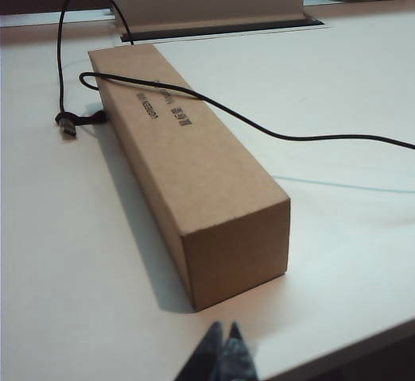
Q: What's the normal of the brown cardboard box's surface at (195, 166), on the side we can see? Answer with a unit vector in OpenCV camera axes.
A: x=-0.08, y=-0.76, z=-0.64
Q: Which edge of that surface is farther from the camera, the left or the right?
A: The left edge.
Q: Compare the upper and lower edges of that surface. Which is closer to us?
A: The lower edge.
